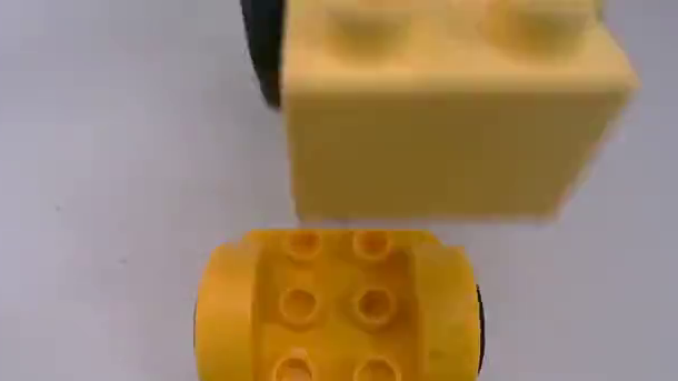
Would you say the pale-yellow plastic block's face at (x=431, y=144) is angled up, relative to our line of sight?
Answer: no
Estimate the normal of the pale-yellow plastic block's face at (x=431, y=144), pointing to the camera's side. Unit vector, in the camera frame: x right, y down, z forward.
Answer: [0.02, 0.74, -0.68]
